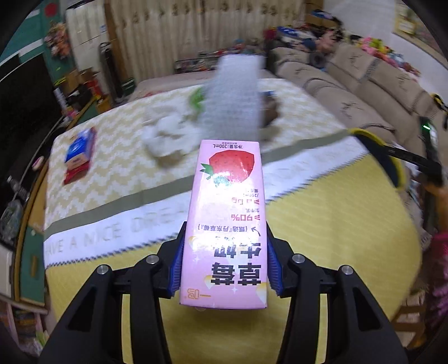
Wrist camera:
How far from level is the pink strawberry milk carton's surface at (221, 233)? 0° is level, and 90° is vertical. 3 degrees
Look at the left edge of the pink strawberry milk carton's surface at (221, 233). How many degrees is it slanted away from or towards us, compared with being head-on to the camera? 1 degree towards
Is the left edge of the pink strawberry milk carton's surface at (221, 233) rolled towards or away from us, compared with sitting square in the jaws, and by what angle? 0 degrees
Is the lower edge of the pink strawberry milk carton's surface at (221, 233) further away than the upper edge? No
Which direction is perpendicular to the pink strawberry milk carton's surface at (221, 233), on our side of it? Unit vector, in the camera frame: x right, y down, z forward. (0.02, -0.54, -0.84)
